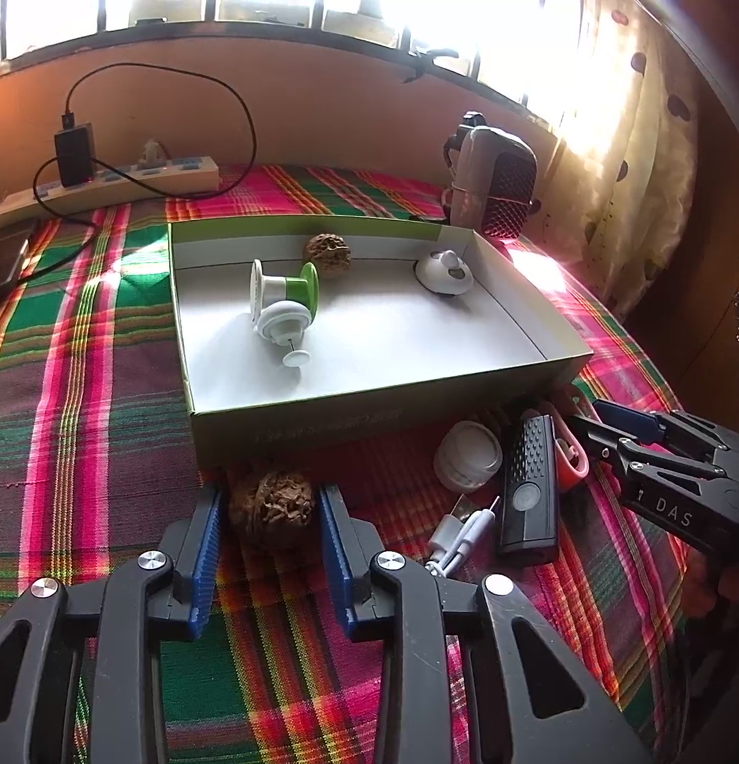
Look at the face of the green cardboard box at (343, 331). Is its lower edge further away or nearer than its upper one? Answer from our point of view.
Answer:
Nearer.
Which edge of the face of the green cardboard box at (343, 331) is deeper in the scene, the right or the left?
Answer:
The right edge.
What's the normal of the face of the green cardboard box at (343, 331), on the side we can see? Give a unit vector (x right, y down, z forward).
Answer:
(0.29, -0.65, -0.70)
